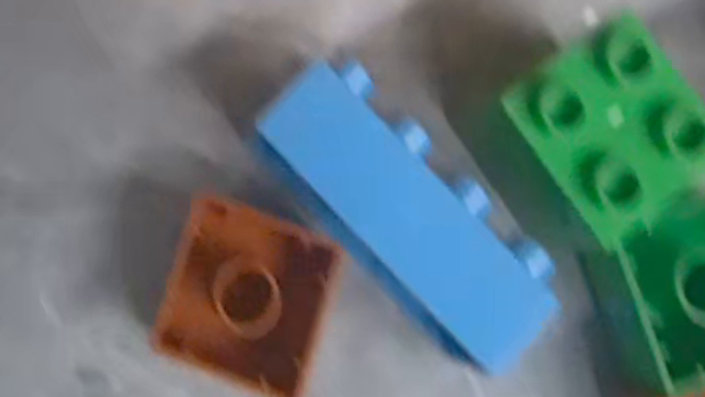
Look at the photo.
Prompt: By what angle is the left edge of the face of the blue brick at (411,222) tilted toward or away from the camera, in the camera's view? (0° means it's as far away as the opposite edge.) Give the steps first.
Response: Normal (right, down, forward): (0.15, -0.02, -0.99)
Result: Toward the camera by 11 deg.

